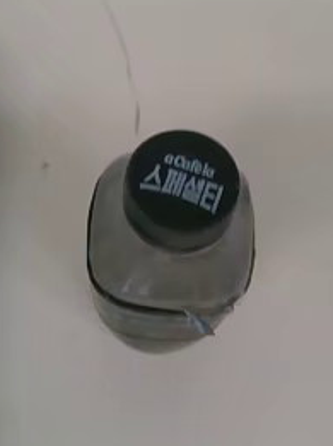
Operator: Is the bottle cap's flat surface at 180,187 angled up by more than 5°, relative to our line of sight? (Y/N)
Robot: Y
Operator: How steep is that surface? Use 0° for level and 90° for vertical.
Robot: 1°
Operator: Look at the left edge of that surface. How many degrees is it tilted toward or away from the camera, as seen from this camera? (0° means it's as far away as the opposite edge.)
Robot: Toward the camera by 6°
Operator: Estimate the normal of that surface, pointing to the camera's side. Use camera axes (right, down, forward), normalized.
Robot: (0.08, -0.34, -0.94)
